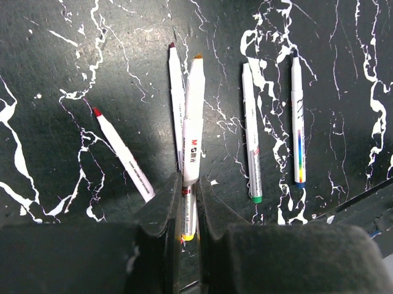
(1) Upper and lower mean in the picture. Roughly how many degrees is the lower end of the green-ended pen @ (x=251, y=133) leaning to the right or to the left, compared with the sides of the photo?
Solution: 4 degrees to the right
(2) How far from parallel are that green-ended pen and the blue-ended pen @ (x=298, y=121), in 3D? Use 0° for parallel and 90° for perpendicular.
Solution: 1 degree
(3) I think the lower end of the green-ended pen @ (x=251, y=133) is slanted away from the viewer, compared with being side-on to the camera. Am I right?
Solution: Yes
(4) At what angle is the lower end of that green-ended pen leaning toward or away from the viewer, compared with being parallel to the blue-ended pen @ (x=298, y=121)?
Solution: 0 degrees
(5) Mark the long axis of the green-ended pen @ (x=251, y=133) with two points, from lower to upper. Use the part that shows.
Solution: (x=256, y=203) and (x=246, y=63)
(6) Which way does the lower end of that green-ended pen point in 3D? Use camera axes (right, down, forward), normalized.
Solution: [0.14, 0.95, 0.27]
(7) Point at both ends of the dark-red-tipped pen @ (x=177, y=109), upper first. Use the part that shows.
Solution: (x=173, y=43) and (x=181, y=170)
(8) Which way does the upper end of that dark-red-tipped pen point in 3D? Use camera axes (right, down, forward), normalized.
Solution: [-0.04, -0.97, -0.24]
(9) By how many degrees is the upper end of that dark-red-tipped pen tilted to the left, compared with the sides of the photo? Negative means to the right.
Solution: 3
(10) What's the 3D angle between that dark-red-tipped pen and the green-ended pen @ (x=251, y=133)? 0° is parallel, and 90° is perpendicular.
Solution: 6 degrees
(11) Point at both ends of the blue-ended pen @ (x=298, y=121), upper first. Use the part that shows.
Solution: (x=295, y=53) and (x=300, y=187)
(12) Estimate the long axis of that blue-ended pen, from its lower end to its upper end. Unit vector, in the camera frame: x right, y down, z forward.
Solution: [-0.16, -0.95, -0.27]
